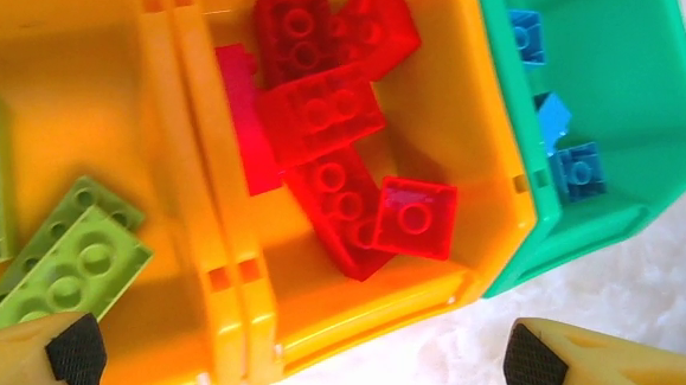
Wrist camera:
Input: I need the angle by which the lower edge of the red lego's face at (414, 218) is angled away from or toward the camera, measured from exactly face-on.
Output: Toward the camera by 1 degree
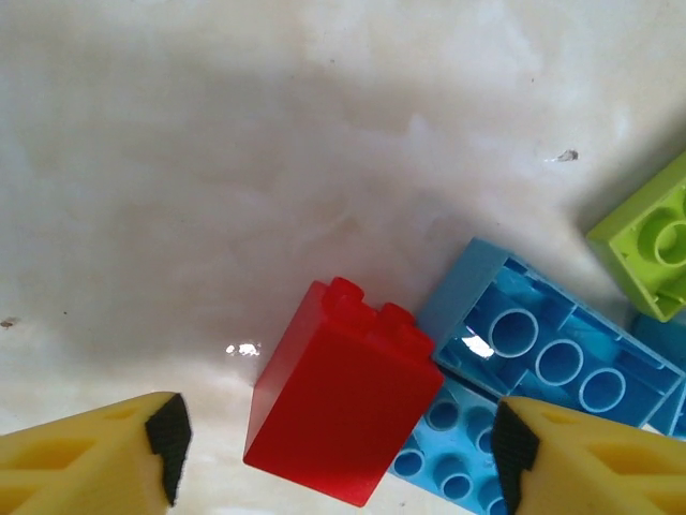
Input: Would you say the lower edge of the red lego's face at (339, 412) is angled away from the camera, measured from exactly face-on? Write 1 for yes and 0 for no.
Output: 1
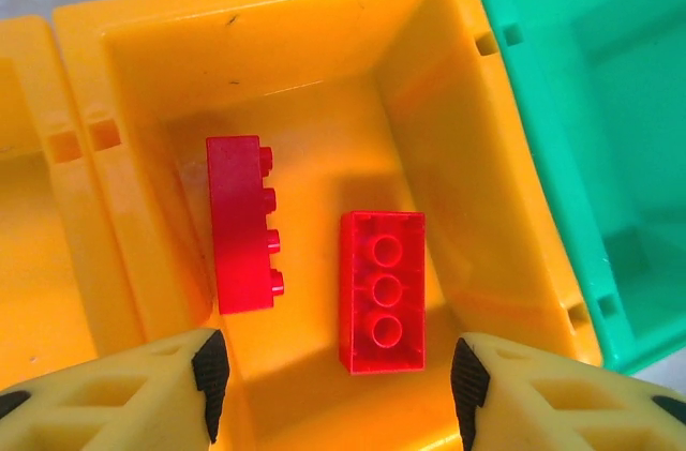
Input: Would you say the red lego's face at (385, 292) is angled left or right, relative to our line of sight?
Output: Right
